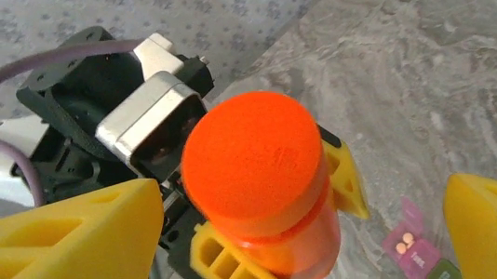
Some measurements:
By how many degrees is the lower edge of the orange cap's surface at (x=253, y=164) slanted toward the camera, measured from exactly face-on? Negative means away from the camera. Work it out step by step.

Normal (right, down, forward): (-0.21, -0.47, -0.86)
Result: 25

